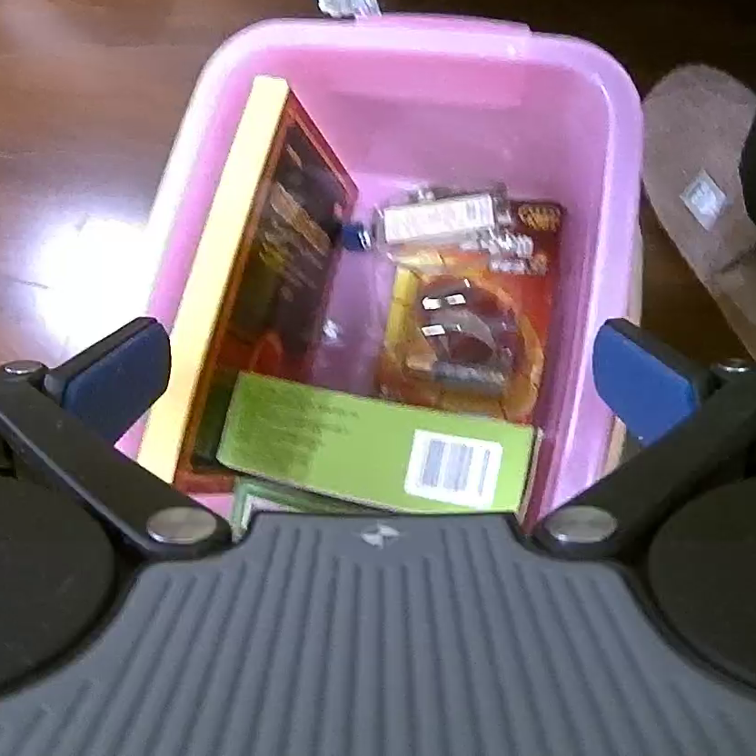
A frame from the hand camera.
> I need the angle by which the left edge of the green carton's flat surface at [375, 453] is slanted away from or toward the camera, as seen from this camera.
14 degrees away from the camera.
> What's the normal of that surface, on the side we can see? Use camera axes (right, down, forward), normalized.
(-0.23, -0.13, -0.96)
